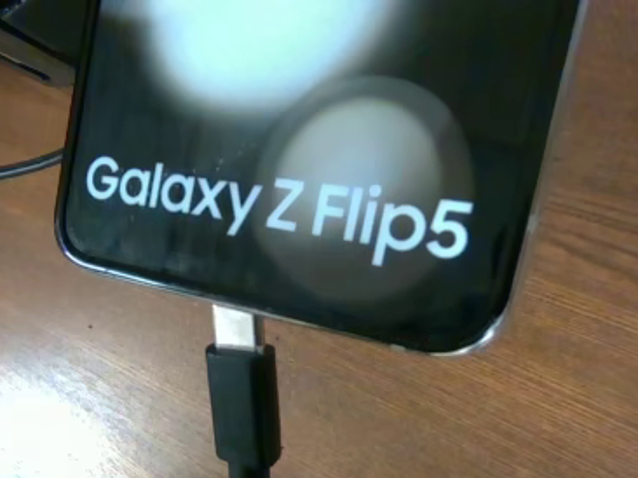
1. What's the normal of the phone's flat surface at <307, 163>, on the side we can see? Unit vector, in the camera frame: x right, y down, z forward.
(-0.32, -0.13, -0.94)
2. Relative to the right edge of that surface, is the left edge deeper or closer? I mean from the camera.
deeper
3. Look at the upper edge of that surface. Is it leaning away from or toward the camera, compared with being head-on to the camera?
away from the camera
